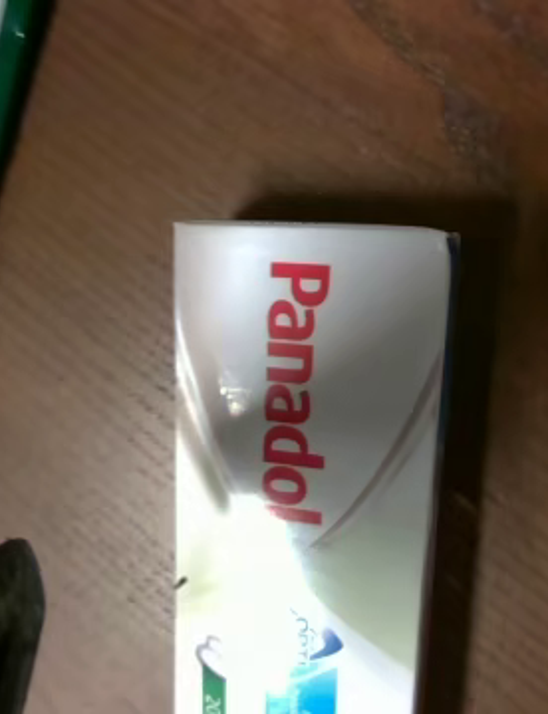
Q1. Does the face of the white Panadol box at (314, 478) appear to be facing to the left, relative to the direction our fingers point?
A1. Yep

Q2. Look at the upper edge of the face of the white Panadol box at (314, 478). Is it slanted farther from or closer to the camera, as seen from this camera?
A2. Closer

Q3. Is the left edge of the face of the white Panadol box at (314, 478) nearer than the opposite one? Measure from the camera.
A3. Nope

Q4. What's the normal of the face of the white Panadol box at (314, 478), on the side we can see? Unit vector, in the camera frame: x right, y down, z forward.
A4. [-0.29, 0.17, -0.94]

